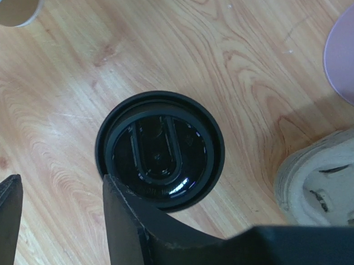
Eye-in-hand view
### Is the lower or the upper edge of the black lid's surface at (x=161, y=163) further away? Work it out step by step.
Normal (right, down, forward): [0.17, 0.11, -0.98]
Result: Lower.

